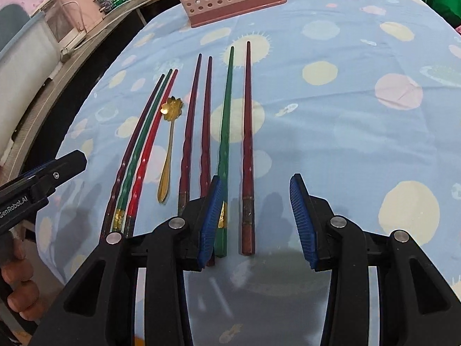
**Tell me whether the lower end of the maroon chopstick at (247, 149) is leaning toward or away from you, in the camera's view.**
Toward.

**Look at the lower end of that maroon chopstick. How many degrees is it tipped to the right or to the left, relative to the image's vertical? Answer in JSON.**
{"direction": "none", "degrees": 0}

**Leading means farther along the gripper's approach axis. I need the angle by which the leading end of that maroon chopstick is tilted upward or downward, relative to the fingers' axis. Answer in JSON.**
{"direction": "up", "degrees": 38}

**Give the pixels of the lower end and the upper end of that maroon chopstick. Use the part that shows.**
(248, 255) and (248, 41)

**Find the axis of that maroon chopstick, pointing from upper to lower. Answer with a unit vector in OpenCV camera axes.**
(-0.04, 0.90, -0.43)

